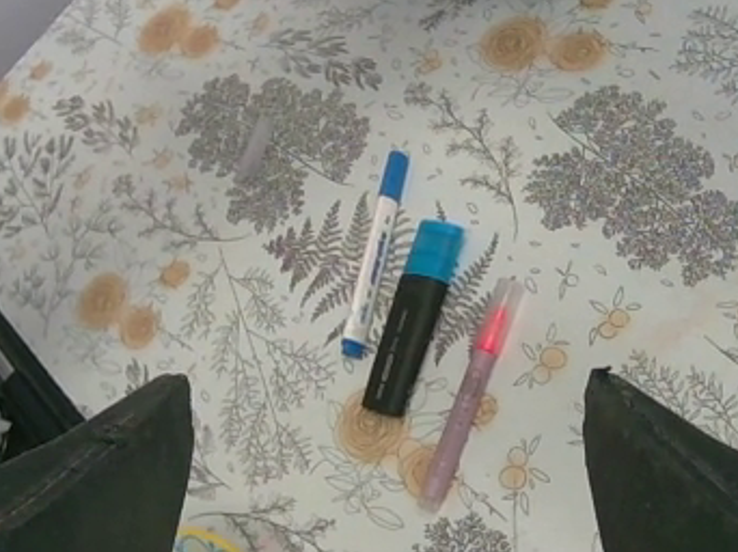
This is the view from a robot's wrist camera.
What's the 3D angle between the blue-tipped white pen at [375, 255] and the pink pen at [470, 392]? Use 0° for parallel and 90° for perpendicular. 12°
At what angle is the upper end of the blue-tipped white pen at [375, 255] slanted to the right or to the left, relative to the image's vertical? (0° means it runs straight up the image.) 13° right
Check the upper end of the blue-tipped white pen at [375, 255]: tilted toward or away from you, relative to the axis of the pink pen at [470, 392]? Away
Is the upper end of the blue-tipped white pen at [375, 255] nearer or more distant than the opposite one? More distant
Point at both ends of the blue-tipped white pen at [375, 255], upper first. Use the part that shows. [400, 151] and [350, 358]
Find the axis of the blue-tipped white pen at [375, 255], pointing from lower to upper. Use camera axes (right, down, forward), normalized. [0.22, -0.91, 0.36]
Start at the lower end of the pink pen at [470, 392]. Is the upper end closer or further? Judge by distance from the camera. Further
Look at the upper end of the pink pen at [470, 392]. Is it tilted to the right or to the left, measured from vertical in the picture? Right
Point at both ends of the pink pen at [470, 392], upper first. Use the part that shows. [513, 280] and [427, 507]
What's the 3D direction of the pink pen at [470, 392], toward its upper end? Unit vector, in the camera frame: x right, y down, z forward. [0.38, -0.90, 0.23]
